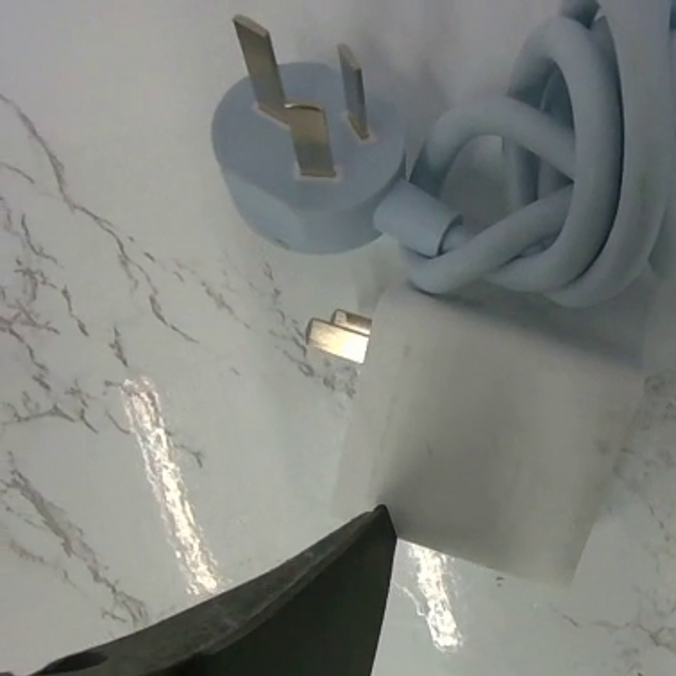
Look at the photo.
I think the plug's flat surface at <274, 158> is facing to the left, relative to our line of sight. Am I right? yep
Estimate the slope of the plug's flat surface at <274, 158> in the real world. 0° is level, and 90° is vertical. 39 degrees
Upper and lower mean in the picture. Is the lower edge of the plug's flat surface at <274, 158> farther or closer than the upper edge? closer
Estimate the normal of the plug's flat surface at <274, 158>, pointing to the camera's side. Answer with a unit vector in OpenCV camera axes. x=-0.08, y=-0.41, z=-0.91
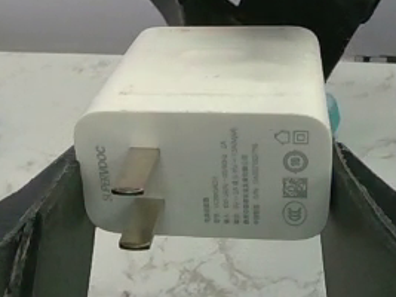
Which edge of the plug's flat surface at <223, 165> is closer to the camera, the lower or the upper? the upper edge
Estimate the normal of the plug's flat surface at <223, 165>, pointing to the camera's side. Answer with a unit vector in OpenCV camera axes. x=-0.14, y=0.49, z=-0.86
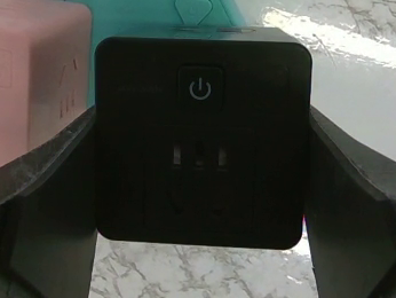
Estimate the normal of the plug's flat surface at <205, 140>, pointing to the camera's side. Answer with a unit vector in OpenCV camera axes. x=-0.02, y=0.25, z=-0.97
